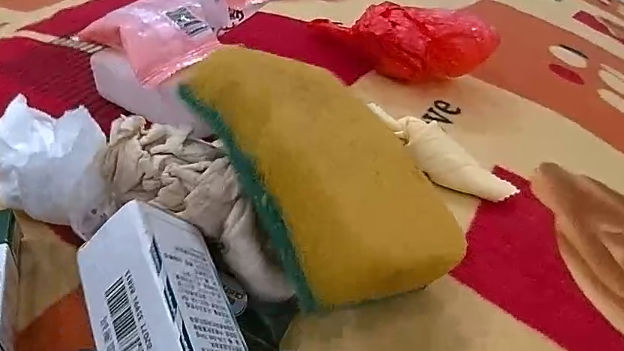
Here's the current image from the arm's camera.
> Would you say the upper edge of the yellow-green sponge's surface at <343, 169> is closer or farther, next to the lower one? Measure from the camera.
farther
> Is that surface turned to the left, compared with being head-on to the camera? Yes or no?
no
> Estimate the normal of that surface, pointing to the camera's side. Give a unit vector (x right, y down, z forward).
x=0.41, y=-0.63, z=-0.65
